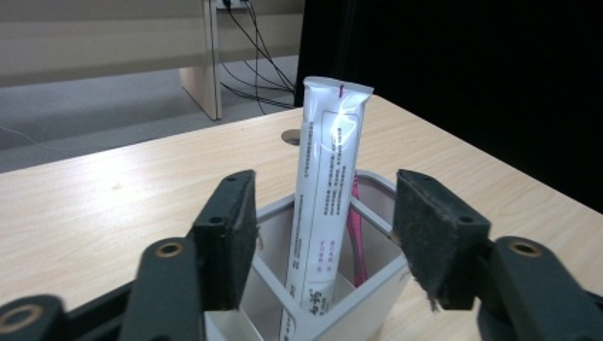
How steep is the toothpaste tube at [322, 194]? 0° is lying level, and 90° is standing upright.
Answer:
63°
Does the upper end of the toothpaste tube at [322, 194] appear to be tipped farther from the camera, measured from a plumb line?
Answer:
Yes
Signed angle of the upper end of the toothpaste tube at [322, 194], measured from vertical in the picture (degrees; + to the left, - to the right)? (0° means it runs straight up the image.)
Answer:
-7
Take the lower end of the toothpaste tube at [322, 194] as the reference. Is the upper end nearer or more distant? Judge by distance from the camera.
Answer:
Nearer
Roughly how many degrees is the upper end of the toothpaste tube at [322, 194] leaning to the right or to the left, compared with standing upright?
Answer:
4° left
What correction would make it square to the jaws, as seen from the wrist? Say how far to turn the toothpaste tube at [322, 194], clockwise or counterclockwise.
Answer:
Turn it 6° CCW
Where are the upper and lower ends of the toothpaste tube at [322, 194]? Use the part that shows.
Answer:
[335, 79] and [308, 314]
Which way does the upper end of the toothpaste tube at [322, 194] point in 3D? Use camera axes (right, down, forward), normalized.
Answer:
(0.10, -0.98, -0.17)
